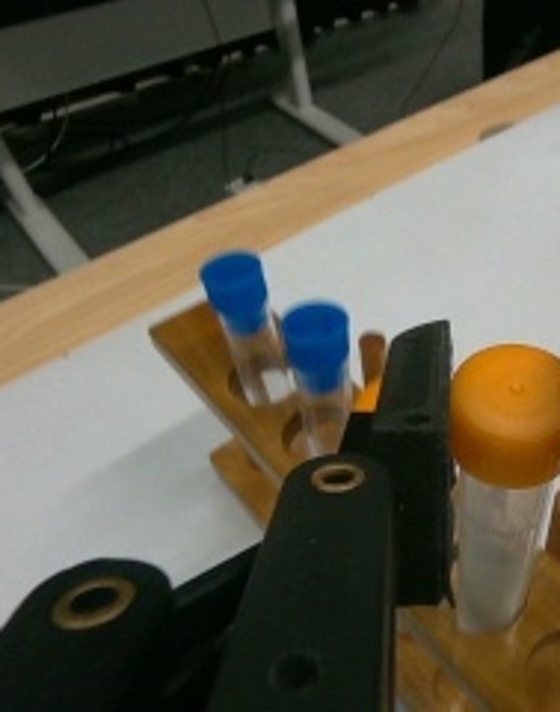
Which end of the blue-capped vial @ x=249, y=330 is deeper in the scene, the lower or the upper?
The lower end
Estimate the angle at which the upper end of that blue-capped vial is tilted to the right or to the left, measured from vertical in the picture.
18 degrees to the left
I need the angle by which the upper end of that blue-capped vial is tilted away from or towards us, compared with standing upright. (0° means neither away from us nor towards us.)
7 degrees away from us
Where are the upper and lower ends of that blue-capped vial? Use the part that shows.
x=224, y=254 and x=274, y=403
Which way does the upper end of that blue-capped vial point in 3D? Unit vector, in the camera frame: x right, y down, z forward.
[-0.23, -0.77, -0.60]
